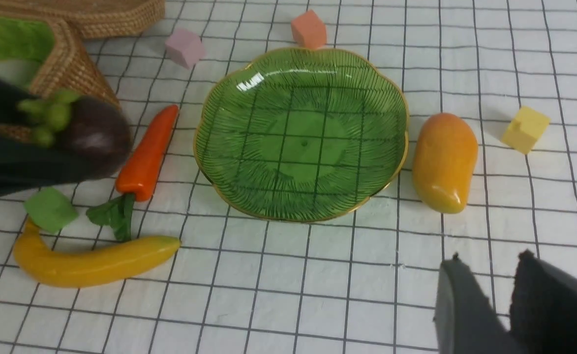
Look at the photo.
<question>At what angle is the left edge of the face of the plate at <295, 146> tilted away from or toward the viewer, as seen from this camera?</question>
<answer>8 degrees away from the viewer</answer>
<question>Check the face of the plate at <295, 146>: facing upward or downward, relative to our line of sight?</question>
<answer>upward</answer>
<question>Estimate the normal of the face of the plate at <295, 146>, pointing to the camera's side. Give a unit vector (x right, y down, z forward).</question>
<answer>[-0.12, -0.49, -0.86]</answer>
